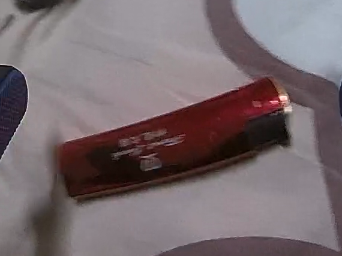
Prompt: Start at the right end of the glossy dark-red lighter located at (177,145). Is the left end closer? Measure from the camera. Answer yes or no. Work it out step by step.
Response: Ends: left (60,177); right (291,102)
Axis, right to left (right, down, forward): [-0.91, 0.32, 0.28]
Result: No.

